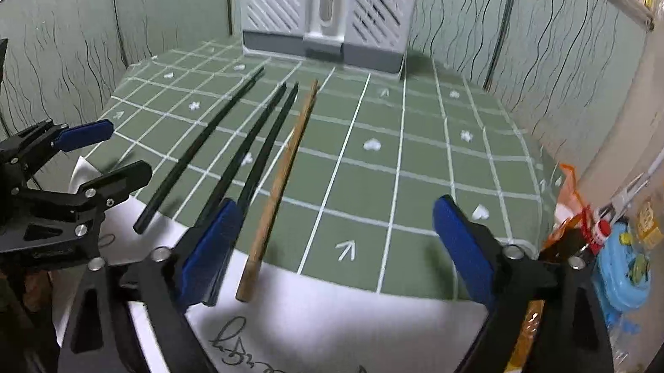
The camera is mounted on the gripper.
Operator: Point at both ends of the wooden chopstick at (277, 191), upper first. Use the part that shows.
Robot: (317, 80) and (242, 302)
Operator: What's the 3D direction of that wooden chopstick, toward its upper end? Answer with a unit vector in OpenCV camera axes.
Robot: [0.13, -0.77, 0.62]
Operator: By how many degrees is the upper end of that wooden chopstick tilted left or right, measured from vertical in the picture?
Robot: 19° right
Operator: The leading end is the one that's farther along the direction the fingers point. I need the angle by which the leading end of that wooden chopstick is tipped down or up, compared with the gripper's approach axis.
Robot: 24° up
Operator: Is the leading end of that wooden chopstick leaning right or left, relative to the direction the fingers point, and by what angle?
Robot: 8° right
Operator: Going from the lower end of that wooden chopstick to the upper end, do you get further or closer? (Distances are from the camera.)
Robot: further
